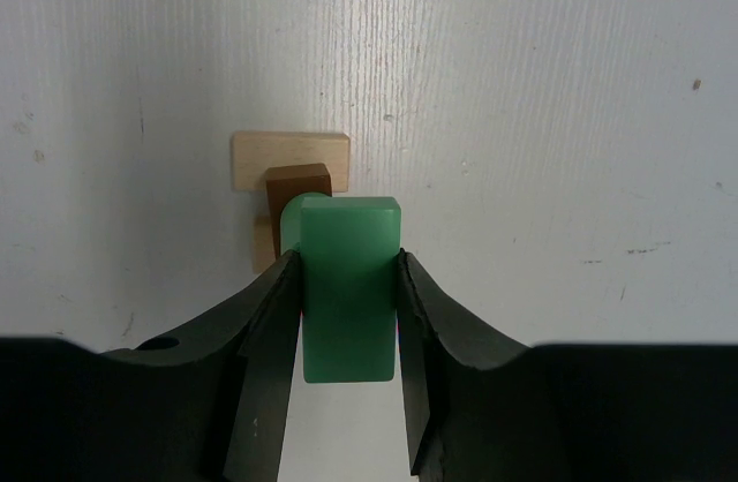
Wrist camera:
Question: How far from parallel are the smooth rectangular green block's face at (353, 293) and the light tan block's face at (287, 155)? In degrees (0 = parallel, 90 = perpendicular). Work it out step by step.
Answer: Normal (right, down, forward): (0.06, 0.26, -0.96)
Other normal: (0.17, 0.31, -0.94)
Result: 7°.

